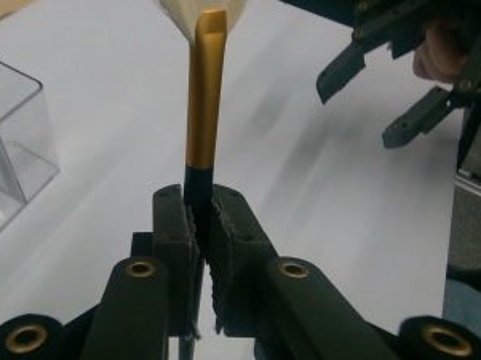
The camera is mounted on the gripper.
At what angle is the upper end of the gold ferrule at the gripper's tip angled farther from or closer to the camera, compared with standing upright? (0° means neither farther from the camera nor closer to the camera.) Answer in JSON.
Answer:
{"direction": "farther", "degrees": 21}
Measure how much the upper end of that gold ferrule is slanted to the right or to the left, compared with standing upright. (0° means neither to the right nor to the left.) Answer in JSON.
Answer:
{"direction": "left", "degrees": 10}
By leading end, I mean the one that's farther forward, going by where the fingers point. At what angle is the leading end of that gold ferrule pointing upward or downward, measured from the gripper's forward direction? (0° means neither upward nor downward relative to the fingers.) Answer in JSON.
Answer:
{"direction": "down", "degrees": 74}
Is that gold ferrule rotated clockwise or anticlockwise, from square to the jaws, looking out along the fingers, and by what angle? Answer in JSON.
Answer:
{"direction": "clockwise", "degrees": 1}
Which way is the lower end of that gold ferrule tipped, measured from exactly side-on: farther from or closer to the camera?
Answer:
Farther
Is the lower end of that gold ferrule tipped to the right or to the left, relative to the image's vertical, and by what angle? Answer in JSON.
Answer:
{"direction": "left", "degrees": 4}
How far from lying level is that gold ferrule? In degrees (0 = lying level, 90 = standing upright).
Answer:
67 degrees
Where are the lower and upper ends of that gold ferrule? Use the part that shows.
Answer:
(x=199, y=168) and (x=211, y=9)
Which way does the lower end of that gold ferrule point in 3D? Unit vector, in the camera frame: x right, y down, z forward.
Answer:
[-0.13, 0.85, 0.51]
